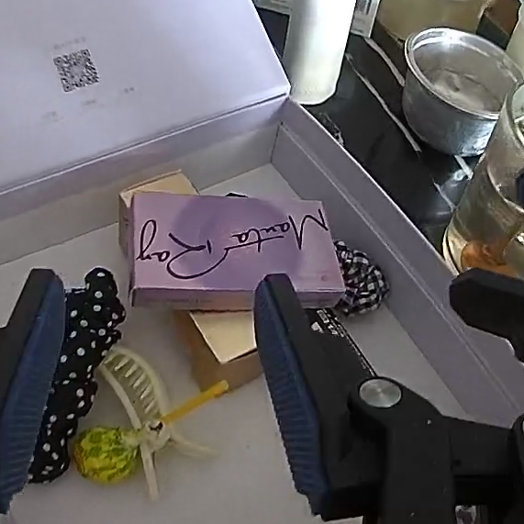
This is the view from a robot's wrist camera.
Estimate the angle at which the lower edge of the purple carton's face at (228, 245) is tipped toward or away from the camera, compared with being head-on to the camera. 31 degrees toward the camera
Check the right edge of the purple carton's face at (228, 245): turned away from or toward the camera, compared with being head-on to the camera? Away from the camera
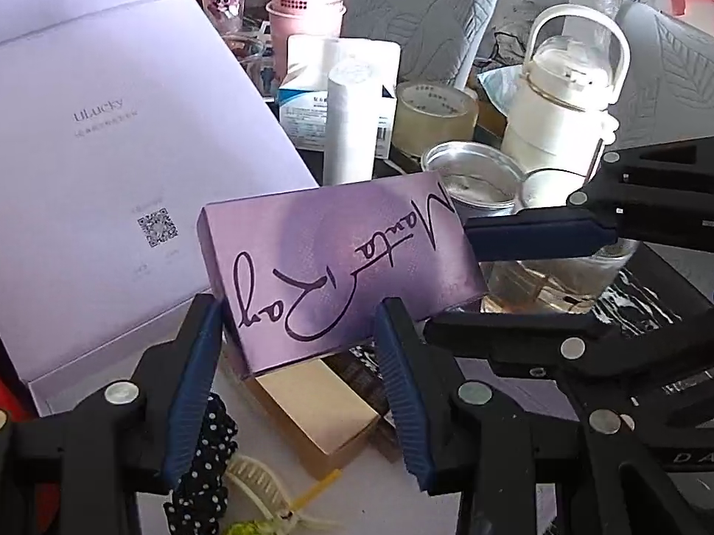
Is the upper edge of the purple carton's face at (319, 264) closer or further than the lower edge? Further
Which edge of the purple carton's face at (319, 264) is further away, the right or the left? The right edge
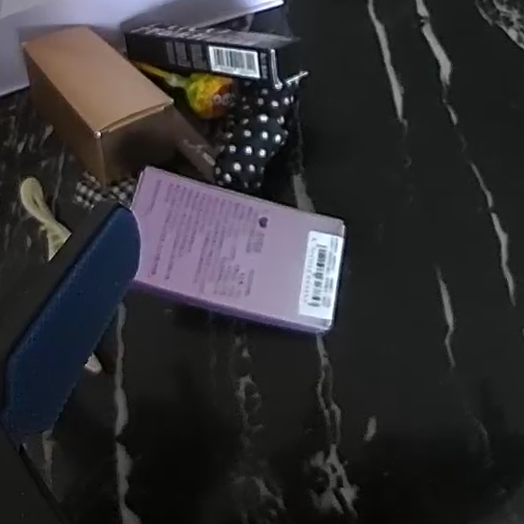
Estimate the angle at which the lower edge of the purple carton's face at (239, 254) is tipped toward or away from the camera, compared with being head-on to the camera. 15 degrees toward the camera
